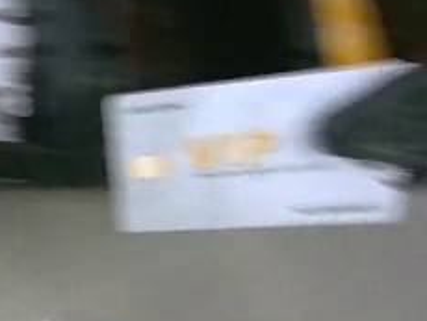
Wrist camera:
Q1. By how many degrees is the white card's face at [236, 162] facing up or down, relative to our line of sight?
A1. Down by 6°

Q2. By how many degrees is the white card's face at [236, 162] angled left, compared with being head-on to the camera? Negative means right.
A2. 4

